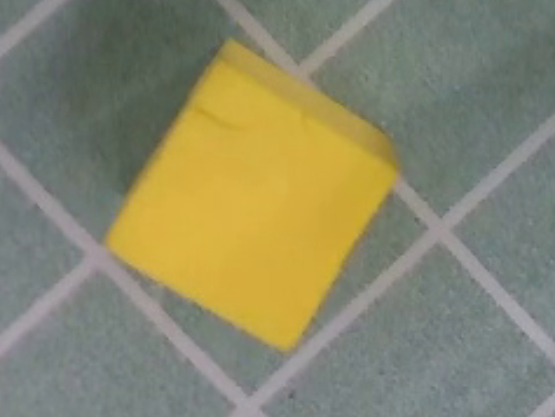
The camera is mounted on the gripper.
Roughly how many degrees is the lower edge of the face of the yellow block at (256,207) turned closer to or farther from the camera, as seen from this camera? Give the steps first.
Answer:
Normal (right, down, forward): [0.01, 0.19, -0.98]
Result: 11° farther
